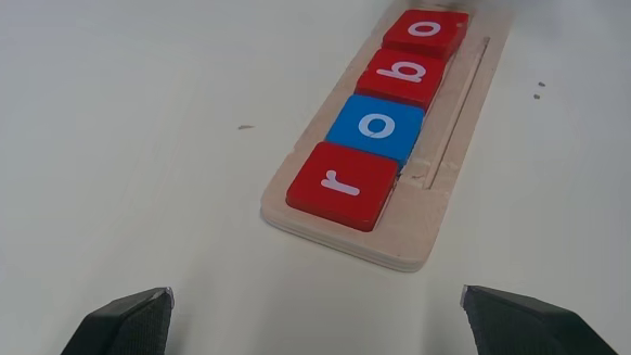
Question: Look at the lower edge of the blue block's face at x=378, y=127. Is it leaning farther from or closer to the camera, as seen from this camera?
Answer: closer to the camera

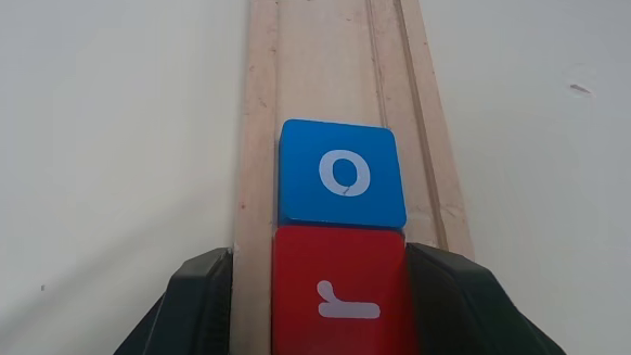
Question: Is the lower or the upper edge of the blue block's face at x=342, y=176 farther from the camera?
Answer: the upper edge

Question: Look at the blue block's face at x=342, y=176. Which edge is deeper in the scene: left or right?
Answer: the right edge

